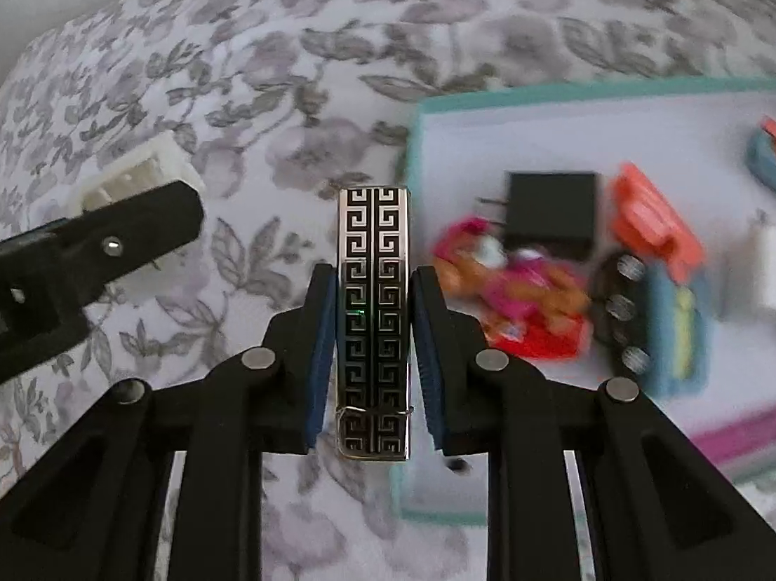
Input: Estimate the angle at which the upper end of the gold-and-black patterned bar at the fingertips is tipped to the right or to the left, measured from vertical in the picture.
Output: 3° to the right.
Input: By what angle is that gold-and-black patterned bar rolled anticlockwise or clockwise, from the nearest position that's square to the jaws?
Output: 3° clockwise.
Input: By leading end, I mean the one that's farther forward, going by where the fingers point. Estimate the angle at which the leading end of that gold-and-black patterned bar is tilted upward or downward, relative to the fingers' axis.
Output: 54° upward.
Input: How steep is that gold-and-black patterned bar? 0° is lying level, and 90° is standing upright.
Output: 8°.
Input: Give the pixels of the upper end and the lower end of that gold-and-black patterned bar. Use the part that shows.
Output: column 379, row 187 and column 366, row 460
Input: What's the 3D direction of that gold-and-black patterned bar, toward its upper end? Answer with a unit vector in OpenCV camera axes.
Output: (0.04, -1.00, 0.07)
